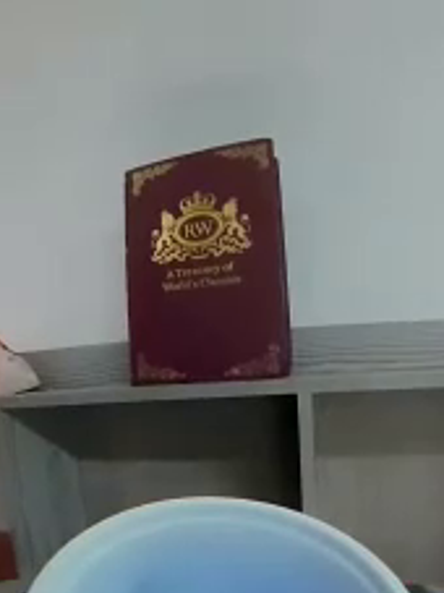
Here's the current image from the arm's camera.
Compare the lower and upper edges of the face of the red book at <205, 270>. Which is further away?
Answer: upper
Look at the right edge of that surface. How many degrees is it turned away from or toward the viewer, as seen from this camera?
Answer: 23° toward
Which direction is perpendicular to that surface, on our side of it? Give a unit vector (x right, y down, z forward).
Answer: [-0.34, -0.17, -0.93]
